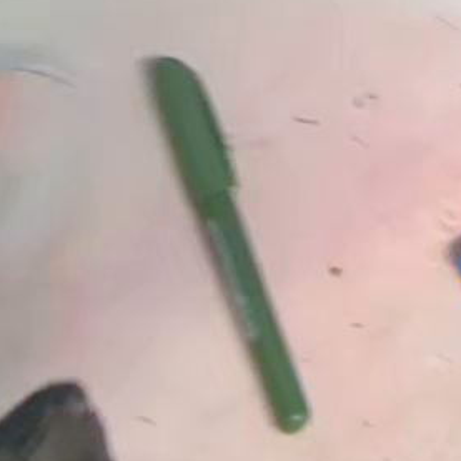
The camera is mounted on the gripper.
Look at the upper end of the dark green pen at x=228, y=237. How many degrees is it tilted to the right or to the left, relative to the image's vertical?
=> 19 degrees left
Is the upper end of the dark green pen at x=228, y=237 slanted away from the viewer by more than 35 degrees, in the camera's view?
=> No
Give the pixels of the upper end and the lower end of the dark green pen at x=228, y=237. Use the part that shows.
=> x=163, y=54 and x=296, y=430
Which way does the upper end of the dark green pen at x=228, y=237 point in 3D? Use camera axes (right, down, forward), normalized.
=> [-0.36, -0.83, 0.42]
